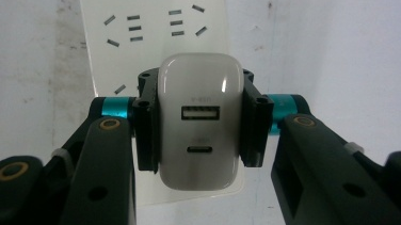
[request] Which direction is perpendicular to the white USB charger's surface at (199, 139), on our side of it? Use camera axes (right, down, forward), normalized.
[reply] x=0.07, y=0.24, z=-0.97
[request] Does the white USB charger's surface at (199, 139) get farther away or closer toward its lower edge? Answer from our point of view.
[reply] farther away
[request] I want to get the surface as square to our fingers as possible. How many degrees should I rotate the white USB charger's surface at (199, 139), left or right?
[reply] turn it right by 2°
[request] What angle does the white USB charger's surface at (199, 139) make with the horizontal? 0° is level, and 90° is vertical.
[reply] 8°
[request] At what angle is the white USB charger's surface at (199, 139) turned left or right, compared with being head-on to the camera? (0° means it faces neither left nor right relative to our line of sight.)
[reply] right by 4°
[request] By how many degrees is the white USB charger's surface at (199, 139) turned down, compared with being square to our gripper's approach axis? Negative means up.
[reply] -7
